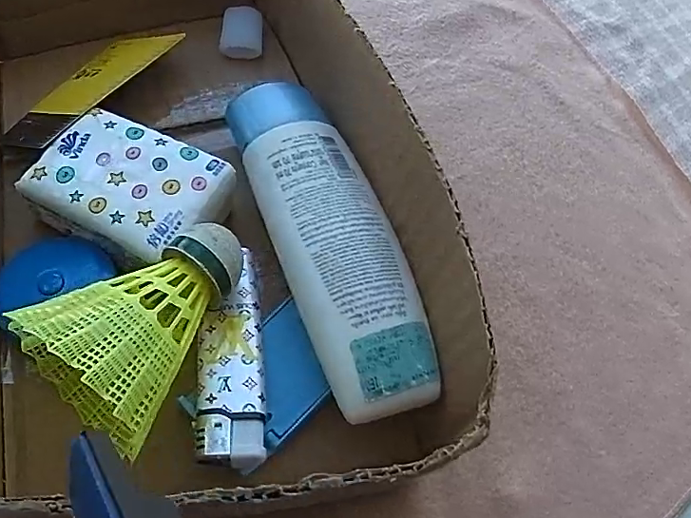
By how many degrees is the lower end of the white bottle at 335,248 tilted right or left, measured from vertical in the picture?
23 degrees right
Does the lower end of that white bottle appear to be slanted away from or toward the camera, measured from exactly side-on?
toward the camera
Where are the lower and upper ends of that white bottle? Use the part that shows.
394,420 and 254,84
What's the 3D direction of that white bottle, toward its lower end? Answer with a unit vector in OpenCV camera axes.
[0.36, 0.81, -0.46]
